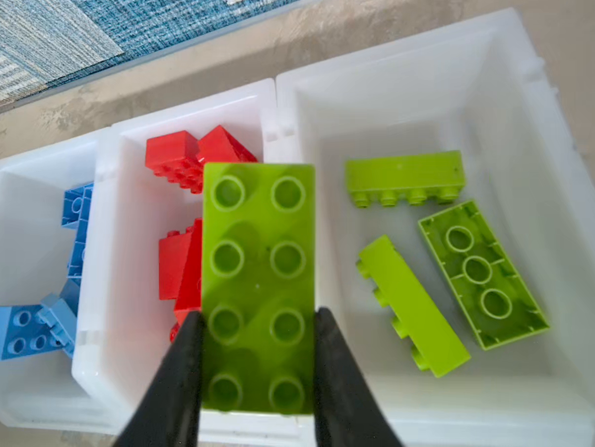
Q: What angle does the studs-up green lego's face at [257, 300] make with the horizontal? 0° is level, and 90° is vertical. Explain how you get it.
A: Normal (right, down, forward): (0.06, 0.02, -1.00)
Up: (-0.26, -0.15, -0.95)
Result: 21 degrees.
